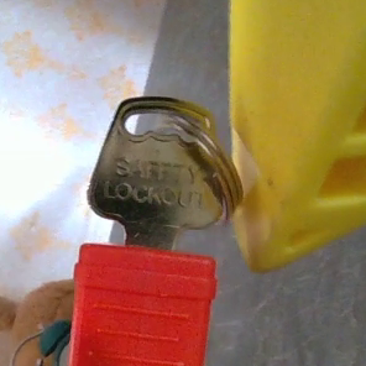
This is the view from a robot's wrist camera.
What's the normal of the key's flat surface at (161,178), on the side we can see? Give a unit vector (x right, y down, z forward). (0.08, -0.17, -0.98)
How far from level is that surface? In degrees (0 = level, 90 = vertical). 69 degrees
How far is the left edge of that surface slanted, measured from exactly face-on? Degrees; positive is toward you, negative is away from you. 2
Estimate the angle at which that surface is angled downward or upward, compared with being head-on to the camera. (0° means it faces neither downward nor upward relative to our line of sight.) Up by 11 degrees
